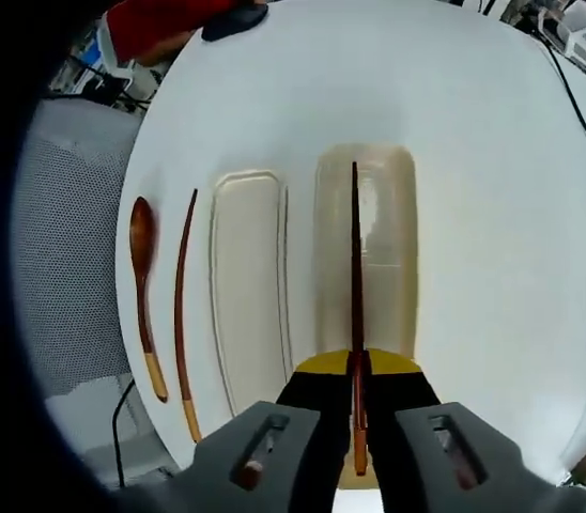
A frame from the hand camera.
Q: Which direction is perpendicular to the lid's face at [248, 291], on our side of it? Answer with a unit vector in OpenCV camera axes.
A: (-0.26, -0.05, -0.96)
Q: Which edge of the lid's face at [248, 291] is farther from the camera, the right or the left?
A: The left edge
